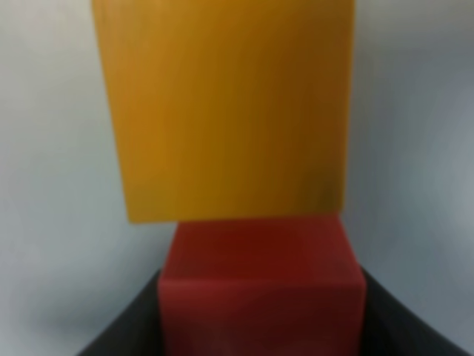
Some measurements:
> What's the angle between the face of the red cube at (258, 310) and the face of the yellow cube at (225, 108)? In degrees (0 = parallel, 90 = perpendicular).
6°.
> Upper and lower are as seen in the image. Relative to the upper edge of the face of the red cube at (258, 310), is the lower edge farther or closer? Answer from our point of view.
Farther.
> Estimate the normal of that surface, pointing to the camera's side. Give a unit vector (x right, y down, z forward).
x=-0.03, y=0.32, z=-0.95
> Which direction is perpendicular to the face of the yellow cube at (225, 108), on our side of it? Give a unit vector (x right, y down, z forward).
x=0.06, y=0.34, z=-0.94
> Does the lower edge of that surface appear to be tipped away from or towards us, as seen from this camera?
Away.
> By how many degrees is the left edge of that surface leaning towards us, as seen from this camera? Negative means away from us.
2
